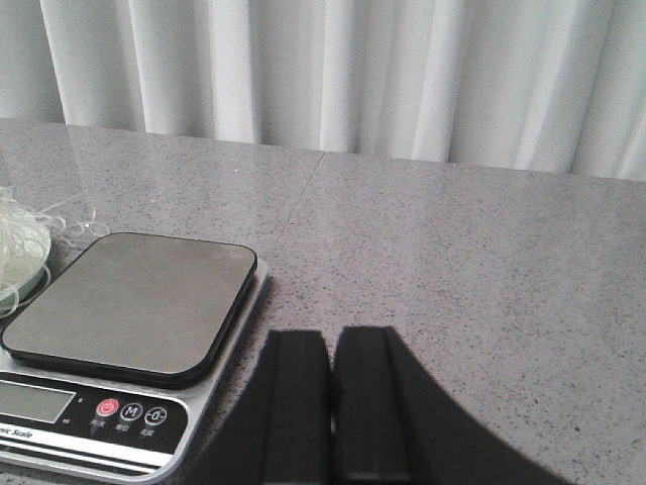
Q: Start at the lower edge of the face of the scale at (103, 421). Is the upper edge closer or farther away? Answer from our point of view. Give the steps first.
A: Normal (right, down, forward): [0.02, -0.79, -0.62]
Result: farther away
